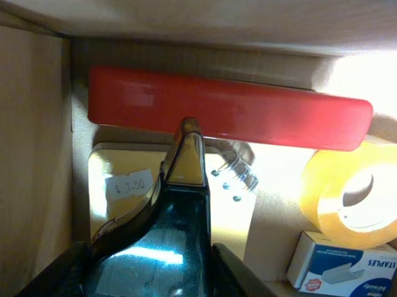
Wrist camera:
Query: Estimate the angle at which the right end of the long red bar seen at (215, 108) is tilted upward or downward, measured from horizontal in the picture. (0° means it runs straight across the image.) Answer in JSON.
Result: {"direction": "down", "degrees": 8}
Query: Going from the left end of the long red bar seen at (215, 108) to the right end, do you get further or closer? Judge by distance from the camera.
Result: further
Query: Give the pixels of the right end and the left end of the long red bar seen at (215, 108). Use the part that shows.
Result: (368, 129) and (88, 91)
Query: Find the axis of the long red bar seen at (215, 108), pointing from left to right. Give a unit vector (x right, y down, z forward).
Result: [0.98, 0.14, 0.15]
